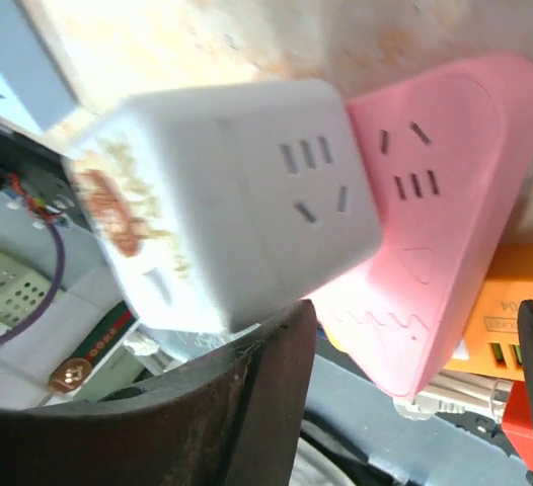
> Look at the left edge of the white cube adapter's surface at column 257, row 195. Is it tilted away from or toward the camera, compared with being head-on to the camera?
Toward.
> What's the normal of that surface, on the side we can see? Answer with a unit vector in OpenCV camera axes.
(0.54, -0.01, -0.84)
